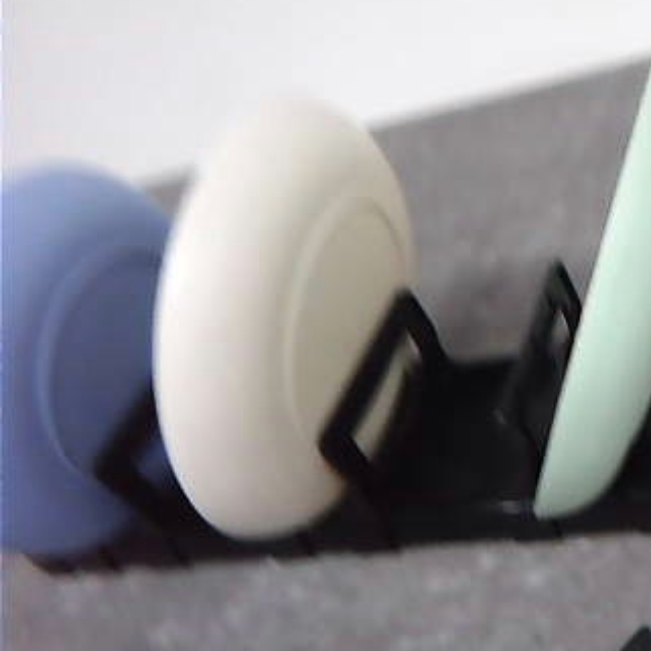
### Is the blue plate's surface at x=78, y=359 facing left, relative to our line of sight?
No.

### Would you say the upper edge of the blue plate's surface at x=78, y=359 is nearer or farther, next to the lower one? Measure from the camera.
Nearer.

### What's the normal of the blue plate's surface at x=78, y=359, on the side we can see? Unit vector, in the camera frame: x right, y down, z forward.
x=0.87, y=0.11, z=-0.47

